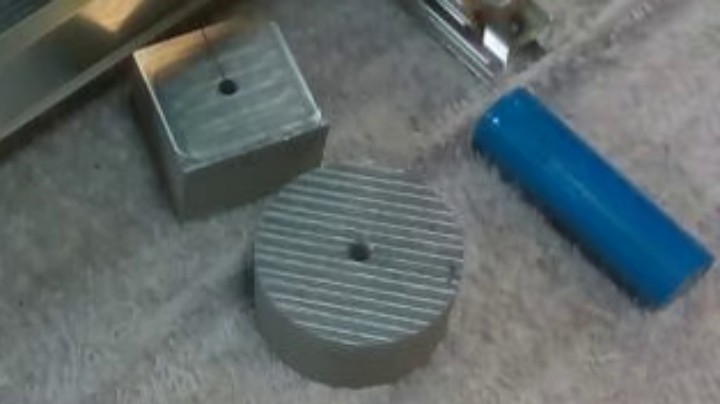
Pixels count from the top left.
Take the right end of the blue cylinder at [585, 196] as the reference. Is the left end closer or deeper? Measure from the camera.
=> deeper
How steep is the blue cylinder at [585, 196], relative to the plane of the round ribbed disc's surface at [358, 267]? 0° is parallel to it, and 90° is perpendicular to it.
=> 0°
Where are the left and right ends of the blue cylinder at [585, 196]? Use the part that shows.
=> [490, 107] and [685, 289]
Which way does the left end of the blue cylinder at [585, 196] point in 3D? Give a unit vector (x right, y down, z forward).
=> [-0.65, -0.70, 0.31]
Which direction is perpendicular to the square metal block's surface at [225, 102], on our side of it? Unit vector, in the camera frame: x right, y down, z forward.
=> [0.07, -0.45, -0.89]
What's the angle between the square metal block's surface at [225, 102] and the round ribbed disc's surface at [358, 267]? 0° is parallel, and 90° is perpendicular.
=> 1°
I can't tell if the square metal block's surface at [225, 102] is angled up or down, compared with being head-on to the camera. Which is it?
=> up
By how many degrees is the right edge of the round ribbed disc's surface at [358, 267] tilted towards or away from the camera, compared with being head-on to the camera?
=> 5° away from the camera
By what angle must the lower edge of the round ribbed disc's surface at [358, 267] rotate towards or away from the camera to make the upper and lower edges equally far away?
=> turn it 25° away from the camera
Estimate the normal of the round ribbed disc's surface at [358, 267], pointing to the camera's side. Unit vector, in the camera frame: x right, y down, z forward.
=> [0.07, -0.46, -0.88]
